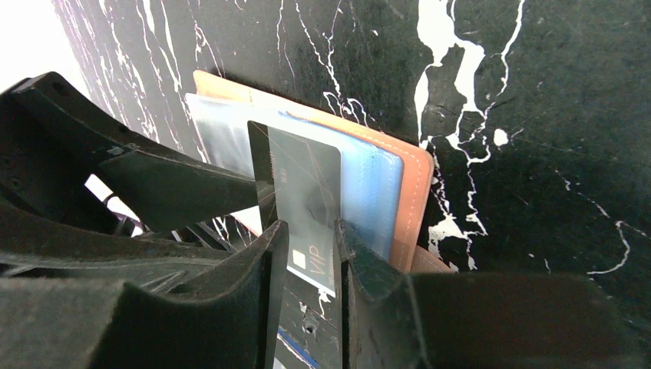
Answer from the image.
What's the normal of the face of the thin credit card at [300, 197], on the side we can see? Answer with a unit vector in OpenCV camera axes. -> [-0.64, 0.40, -0.65]
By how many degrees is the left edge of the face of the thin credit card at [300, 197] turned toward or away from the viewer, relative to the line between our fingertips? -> Away by 41°.
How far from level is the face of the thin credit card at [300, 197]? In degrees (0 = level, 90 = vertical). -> 6°.
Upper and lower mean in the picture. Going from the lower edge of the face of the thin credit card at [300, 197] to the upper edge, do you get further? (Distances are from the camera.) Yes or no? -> No.
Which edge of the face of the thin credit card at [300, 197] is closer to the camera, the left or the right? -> Right.
